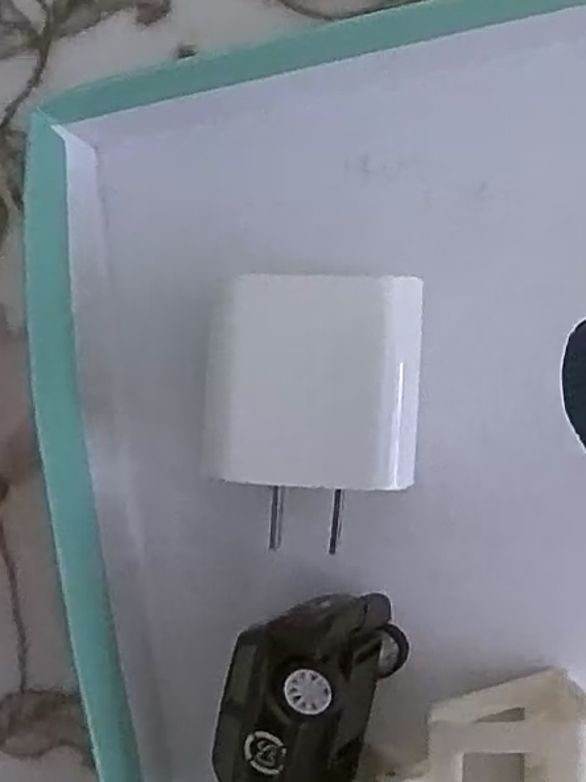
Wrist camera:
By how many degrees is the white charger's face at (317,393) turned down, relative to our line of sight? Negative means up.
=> 2
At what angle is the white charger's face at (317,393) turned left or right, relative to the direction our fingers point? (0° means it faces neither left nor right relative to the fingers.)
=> 16° left
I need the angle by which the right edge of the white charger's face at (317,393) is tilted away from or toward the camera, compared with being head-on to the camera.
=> 6° toward
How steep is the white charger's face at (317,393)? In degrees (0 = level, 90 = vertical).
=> 2°
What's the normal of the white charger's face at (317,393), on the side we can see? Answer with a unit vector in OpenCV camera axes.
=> (-0.14, 0.03, -0.99)
